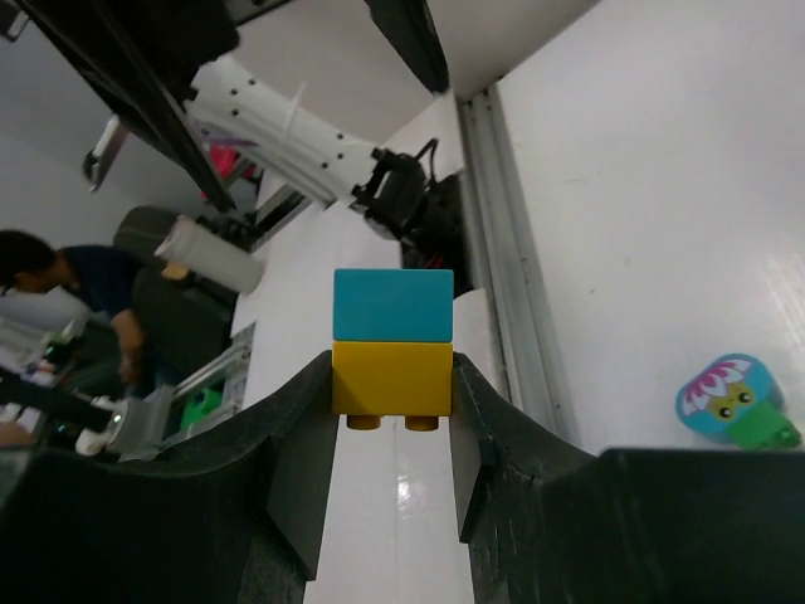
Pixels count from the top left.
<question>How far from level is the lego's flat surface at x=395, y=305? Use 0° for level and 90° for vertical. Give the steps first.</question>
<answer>Normal (right, down, forward): x=-0.03, y=-0.09, z=-1.00
Up: x=-0.69, y=-0.40, z=-0.60
Result: 49 degrees</answer>
